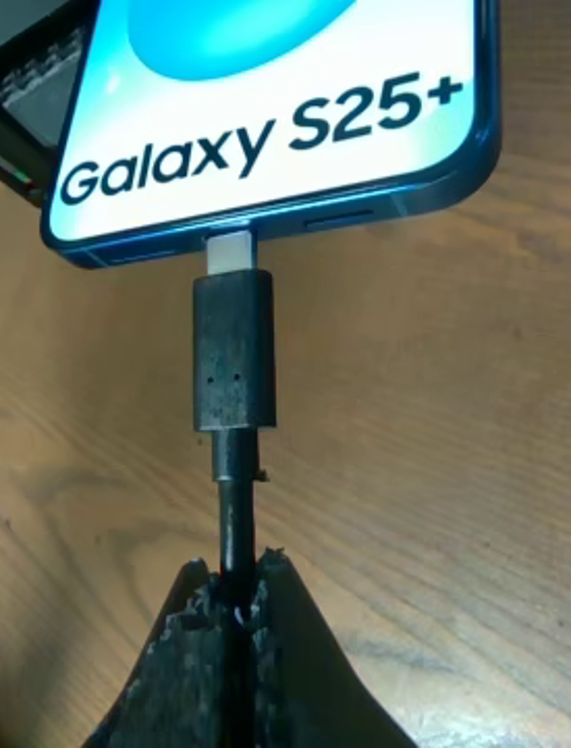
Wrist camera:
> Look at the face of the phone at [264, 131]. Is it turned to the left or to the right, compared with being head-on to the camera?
Left.
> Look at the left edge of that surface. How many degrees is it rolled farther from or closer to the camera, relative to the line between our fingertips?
26 deg farther.
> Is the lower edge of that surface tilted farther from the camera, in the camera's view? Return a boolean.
False
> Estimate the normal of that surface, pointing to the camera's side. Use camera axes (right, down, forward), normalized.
[-0.36, -0.28, -0.89]
